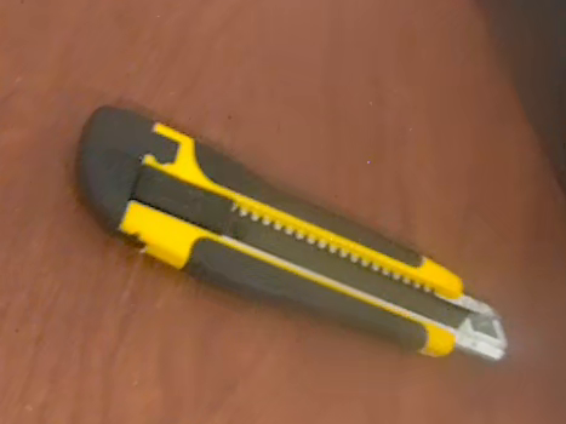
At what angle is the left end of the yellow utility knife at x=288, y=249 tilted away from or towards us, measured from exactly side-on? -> 17 deg towards
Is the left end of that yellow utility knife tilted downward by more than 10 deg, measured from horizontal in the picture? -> No
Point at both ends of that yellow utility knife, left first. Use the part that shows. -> x=72, y=154 and x=507, y=346
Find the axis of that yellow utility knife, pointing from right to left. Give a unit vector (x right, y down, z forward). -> x=-0.89, y=-0.38, z=-0.24
